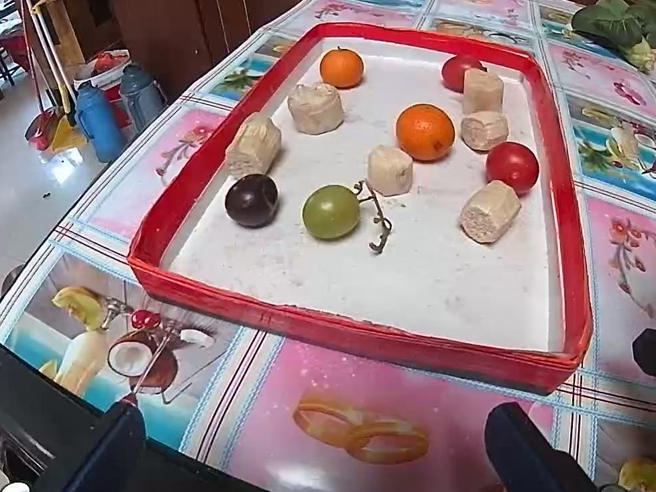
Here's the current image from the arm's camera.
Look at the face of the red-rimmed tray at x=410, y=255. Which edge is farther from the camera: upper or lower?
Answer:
Upper
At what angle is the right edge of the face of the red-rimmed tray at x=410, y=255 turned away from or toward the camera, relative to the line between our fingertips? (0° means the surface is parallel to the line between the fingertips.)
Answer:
Toward by 6°
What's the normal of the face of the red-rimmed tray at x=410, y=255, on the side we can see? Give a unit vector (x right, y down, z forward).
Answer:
[-0.06, -0.65, -0.76]
